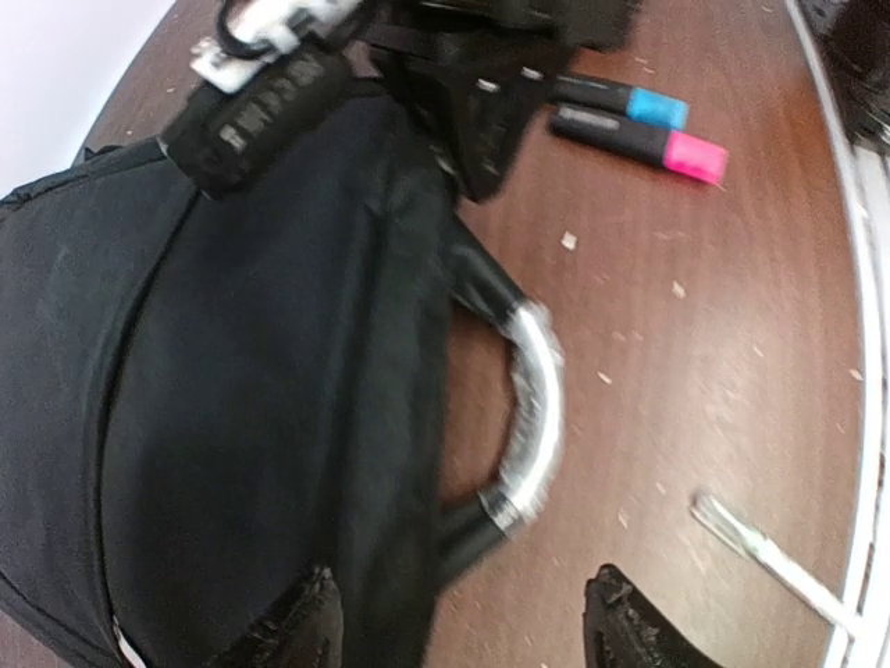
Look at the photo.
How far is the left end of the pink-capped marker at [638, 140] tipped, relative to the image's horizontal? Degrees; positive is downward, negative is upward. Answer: -16
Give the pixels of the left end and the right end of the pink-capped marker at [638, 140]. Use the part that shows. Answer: [551, 117] and [725, 168]
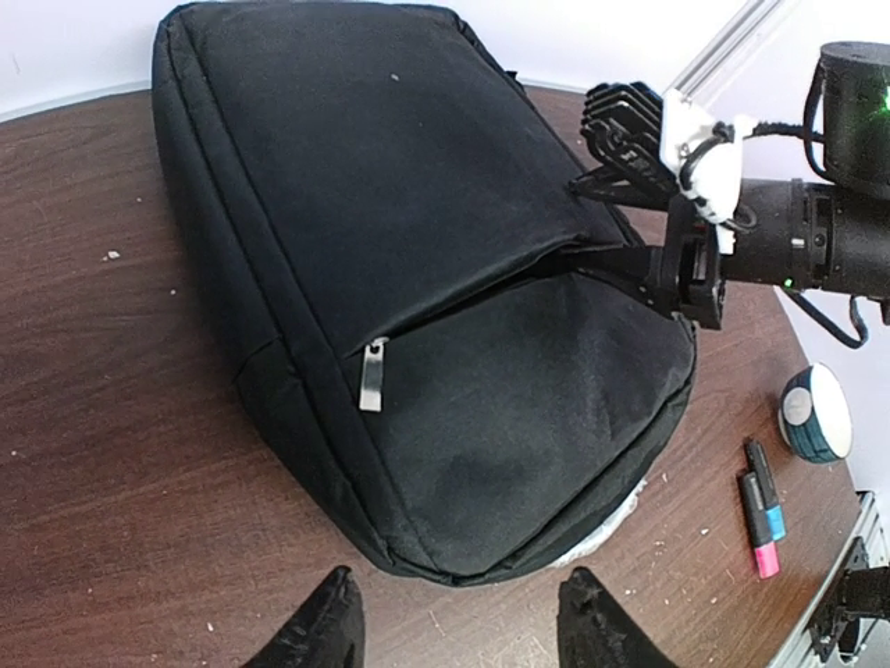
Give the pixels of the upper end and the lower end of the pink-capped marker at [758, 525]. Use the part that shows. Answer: [745, 474] and [770, 577]
